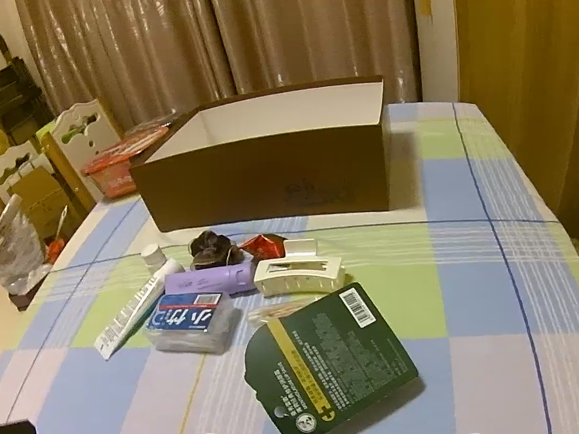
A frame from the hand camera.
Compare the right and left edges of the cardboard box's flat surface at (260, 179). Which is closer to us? the right edge
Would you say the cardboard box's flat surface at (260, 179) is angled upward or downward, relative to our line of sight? downward
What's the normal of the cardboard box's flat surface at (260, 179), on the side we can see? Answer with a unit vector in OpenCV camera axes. x=-0.21, y=0.58, z=-0.78
